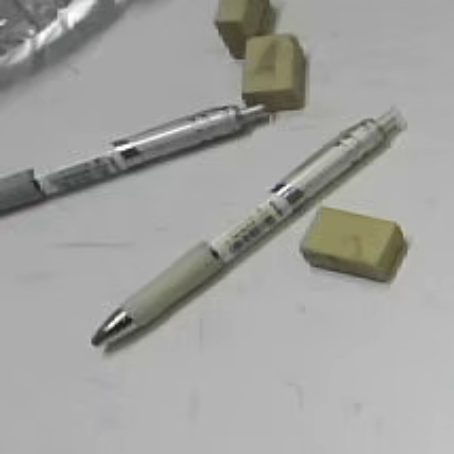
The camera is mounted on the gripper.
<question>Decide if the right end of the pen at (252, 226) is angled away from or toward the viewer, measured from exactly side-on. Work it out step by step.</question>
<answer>Ends: right (398, 113); left (95, 346)
Axis, left to right (right, down, forward): [0.76, -0.63, 0.16]
Result: away</answer>
